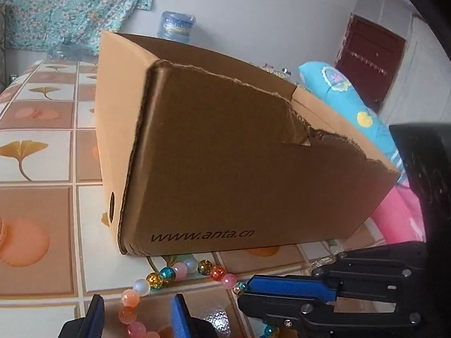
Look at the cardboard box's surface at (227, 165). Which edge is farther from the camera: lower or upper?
lower
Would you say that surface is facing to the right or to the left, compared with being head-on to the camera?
right
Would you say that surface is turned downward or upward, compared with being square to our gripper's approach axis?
down
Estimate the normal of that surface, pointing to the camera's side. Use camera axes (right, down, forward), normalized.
[0.41, 0.63, -0.66]
